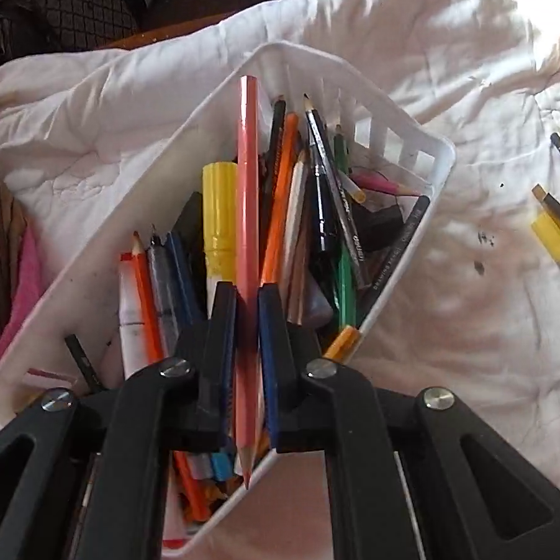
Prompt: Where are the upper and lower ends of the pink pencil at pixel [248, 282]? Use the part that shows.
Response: [248, 76] and [246, 486]

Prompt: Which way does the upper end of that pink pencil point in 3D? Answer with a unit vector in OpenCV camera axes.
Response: [-0.02, -0.99, 0.11]

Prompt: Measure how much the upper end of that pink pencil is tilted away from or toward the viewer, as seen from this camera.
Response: 8° away

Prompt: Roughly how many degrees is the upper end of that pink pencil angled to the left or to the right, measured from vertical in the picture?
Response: 0°

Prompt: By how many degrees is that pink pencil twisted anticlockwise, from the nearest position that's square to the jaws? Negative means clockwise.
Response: 0

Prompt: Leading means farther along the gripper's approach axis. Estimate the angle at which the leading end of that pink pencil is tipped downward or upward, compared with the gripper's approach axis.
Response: 55° up

